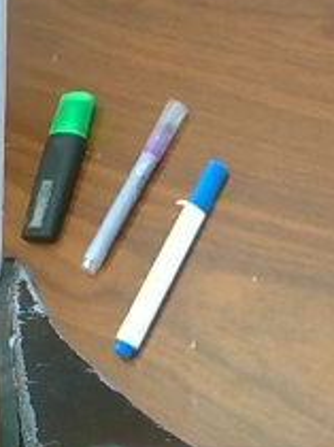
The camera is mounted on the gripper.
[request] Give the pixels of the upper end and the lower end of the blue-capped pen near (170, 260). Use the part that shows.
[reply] (221, 163) and (119, 356)
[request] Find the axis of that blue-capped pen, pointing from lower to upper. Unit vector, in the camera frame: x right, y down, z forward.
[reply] x=0.45, y=-0.84, z=0.30
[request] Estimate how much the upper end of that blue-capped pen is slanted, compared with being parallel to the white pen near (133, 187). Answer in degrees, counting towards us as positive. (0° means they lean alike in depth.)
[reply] 0
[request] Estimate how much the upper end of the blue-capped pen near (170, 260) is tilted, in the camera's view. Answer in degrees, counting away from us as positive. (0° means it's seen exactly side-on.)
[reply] 16
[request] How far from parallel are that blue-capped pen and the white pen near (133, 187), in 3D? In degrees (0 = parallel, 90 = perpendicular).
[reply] 0 degrees
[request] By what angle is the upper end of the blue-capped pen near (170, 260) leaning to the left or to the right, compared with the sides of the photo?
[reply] To the right by 28 degrees
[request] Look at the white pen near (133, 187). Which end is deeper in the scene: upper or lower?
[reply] The upper end
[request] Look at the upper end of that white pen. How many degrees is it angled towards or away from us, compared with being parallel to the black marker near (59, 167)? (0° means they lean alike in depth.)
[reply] Towards us by 6 degrees
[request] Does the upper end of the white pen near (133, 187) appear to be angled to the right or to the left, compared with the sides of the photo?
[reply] To the right
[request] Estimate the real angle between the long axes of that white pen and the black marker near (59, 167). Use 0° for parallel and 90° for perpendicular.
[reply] 15 degrees
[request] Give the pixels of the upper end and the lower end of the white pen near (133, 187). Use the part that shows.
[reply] (180, 102) and (86, 270)
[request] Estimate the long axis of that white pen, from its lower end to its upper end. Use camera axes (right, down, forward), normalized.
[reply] x=0.45, y=-0.84, z=0.30
